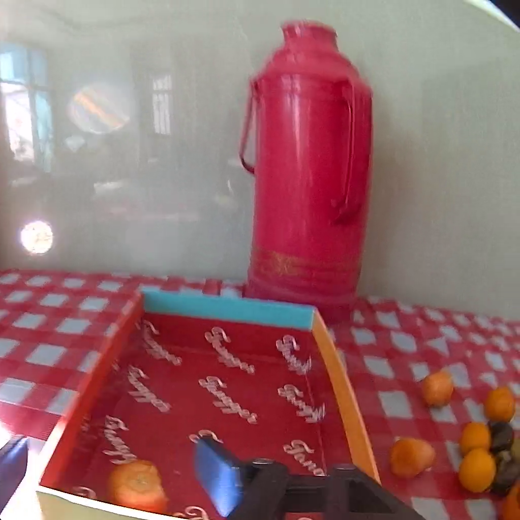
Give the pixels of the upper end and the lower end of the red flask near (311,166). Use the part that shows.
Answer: (304,21) and (297,314)
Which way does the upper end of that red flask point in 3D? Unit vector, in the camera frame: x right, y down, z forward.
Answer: x=0.09, y=-0.95, z=-0.30
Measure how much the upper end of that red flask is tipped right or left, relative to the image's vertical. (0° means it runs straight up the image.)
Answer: 2° right
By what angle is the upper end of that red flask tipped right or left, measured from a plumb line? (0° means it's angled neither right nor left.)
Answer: 1° left
